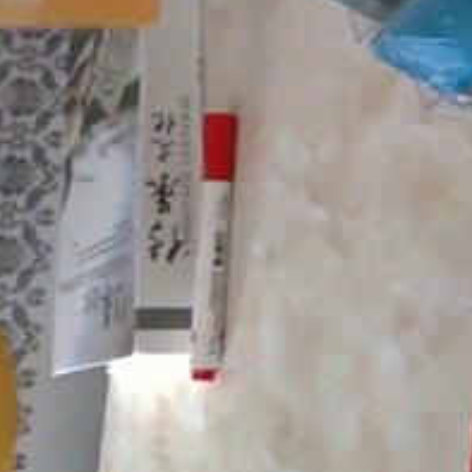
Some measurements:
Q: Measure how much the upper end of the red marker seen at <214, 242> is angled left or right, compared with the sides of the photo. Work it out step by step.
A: Ends: upper <223, 113>; lower <204, 379>
Result: 4 degrees right
